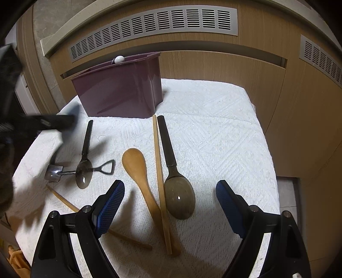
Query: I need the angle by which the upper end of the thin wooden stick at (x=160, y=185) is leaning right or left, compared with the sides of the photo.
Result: 6° left
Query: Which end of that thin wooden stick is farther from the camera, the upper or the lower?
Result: the upper end
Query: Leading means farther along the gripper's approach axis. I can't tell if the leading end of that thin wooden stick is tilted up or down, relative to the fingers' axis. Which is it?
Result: up
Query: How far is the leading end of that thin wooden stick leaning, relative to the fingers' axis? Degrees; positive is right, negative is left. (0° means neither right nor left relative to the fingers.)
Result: -9
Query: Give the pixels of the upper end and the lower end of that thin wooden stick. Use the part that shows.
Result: (x=154, y=114) and (x=170, y=254)
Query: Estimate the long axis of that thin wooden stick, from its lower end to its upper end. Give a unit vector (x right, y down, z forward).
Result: [-0.14, -0.68, 0.72]
